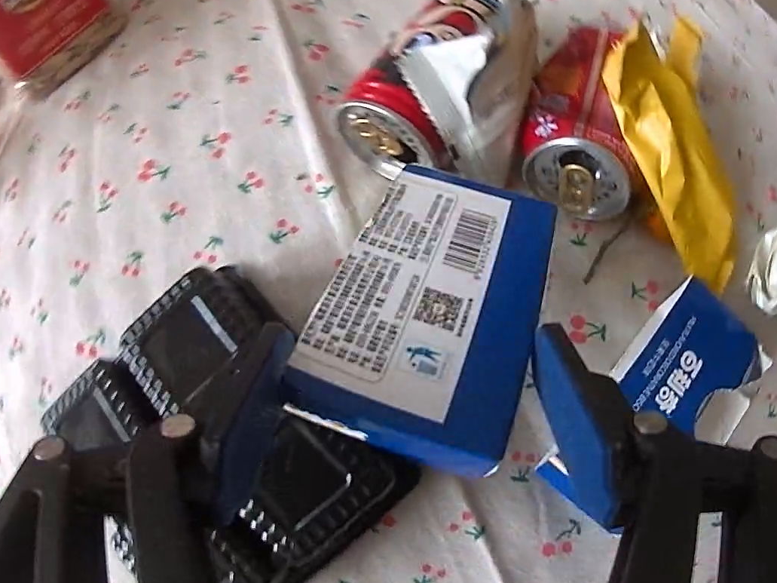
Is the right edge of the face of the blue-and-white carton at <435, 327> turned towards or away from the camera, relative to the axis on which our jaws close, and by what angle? away by 1°
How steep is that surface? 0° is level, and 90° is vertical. 16°
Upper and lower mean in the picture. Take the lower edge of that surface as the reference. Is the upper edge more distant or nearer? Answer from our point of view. more distant
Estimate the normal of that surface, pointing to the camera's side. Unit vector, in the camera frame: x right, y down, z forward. x=-0.02, y=-0.52, z=-0.85
